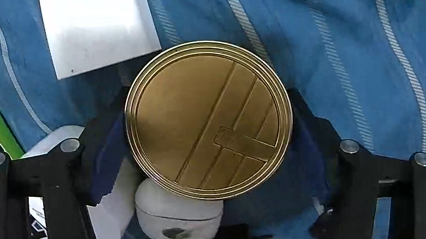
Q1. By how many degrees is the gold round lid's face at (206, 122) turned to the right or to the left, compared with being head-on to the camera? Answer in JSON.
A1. {"direction": "left", "degrees": 4}

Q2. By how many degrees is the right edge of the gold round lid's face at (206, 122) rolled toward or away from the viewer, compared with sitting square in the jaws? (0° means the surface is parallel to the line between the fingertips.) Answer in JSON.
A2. {"direction": "toward", "degrees": 5}

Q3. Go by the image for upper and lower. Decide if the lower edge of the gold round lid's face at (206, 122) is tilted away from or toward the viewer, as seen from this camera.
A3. Away

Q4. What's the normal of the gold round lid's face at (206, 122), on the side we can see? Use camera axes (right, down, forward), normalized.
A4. x=-0.05, y=0.26, z=-0.96

